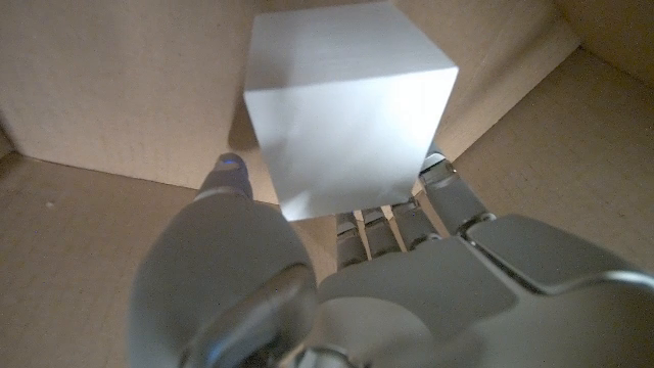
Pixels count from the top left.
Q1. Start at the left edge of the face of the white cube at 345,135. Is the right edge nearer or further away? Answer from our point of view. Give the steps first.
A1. Normal (right, down, forward): (0.12, 0.72, -0.69)
Result: further away

